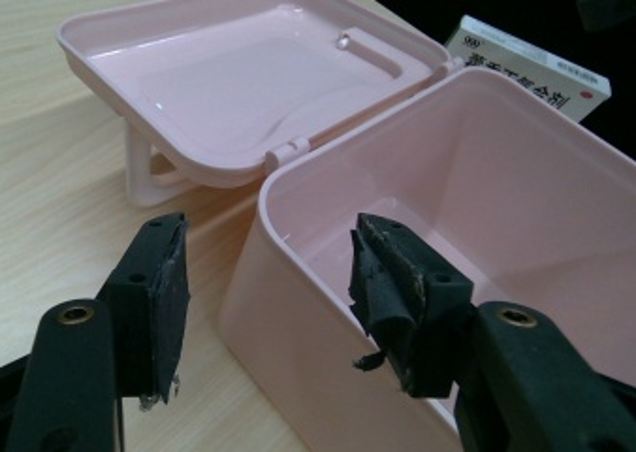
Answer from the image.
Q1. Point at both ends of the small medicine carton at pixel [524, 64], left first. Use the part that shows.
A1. [454, 31] and [603, 102]

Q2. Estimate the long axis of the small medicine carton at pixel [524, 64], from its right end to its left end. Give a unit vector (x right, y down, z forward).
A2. [-0.86, -0.51, -0.03]

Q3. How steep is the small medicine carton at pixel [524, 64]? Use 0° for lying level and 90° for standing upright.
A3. 0°.

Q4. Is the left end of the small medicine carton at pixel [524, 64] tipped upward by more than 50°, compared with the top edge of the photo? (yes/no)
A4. No.

